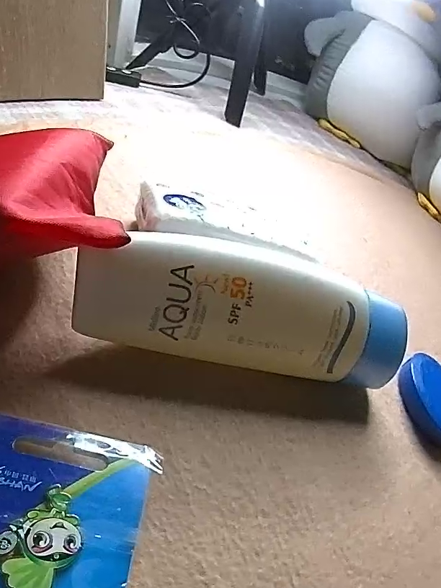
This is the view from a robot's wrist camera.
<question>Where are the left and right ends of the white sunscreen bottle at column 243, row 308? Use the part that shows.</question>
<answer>column 74, row 286 and column 405, row 351</answer>
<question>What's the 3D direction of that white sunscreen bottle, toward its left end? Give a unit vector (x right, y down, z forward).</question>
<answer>[-0.92, -0.13, -0.36]</answer>
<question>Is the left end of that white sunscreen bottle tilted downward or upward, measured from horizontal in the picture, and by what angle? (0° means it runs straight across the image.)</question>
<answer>up by 11°</answer>
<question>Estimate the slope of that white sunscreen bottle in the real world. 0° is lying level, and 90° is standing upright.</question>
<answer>2°</answer>
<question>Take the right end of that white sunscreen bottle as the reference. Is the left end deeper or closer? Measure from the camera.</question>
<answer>closer</answer>
